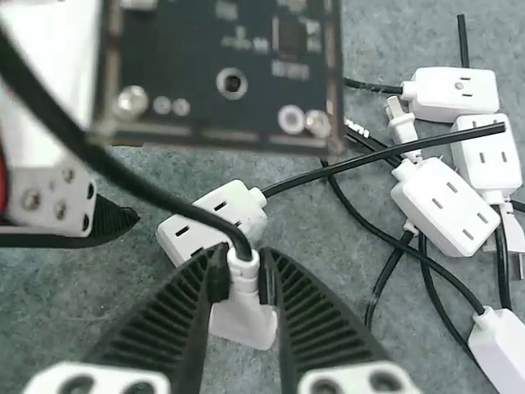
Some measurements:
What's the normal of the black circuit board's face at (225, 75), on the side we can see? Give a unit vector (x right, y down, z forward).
x=0.23, y=-0.09, z=-0.97
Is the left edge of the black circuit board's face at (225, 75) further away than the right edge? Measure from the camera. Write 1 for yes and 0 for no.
0
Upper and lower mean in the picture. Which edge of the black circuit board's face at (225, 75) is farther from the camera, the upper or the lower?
Upper.
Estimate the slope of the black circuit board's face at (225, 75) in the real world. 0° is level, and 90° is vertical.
12 deg.
